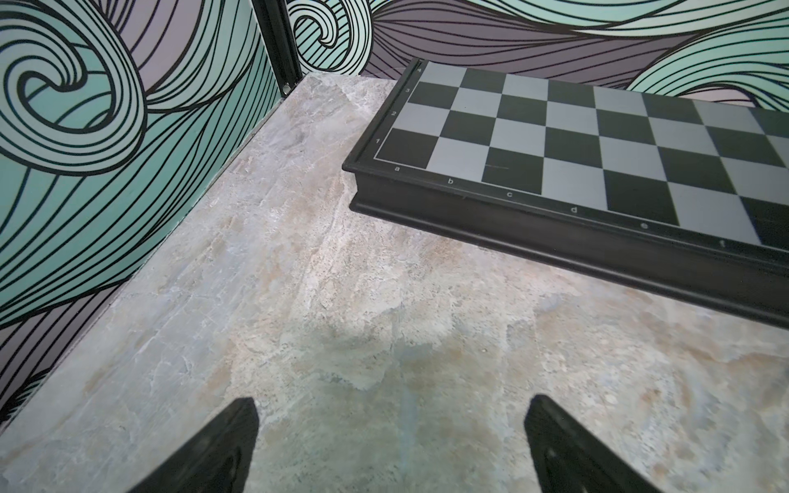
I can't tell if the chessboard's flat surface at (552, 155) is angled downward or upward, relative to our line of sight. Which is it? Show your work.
Normal (right, down, forward): x=-0.02, y=-0.59, z=-0.81
Result: up
